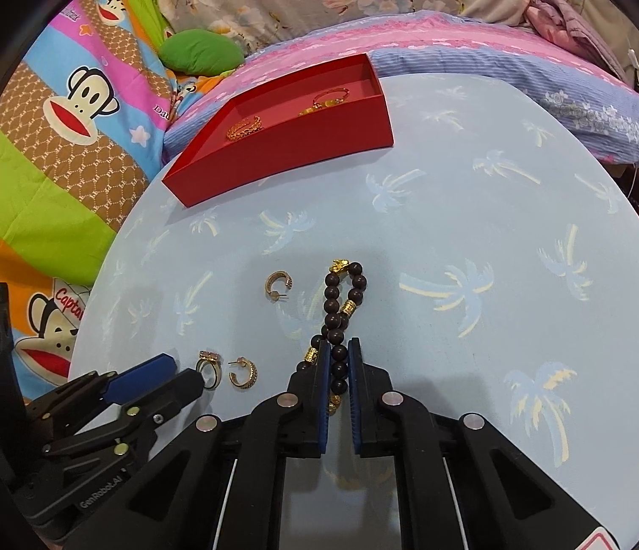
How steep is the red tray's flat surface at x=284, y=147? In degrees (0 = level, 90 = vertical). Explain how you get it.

Normal (right, down, forward): x=-0.05, y=0.86, z=-0.51
Up: x=-0.34, y=-0.51, z=-0.79
Result: 89 degrees.

